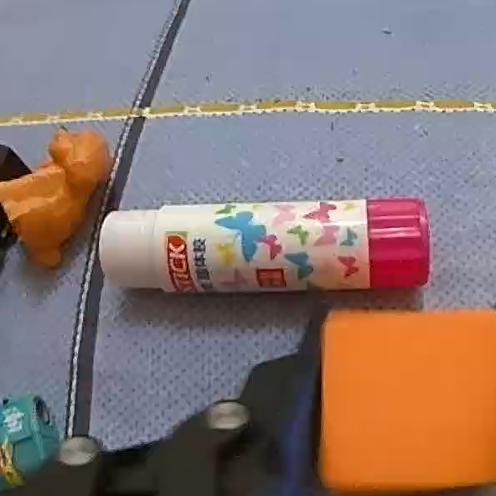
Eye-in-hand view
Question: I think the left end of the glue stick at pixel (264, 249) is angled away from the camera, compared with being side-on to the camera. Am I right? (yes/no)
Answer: Yes.

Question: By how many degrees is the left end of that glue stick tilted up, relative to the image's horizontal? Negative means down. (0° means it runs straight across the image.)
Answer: -2

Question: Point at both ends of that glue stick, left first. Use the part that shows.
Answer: (99, 252) and (429, 241)

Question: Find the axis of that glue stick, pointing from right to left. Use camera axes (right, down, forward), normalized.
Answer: x=-0.97, y=0.04, z=0.23

